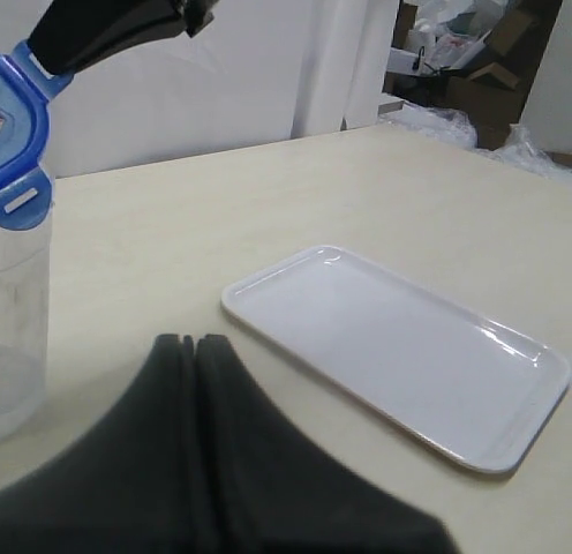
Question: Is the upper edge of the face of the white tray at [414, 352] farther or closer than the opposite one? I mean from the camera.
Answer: farther

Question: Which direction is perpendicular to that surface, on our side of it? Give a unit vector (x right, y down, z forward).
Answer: (0.14, -0.85, -0.50)

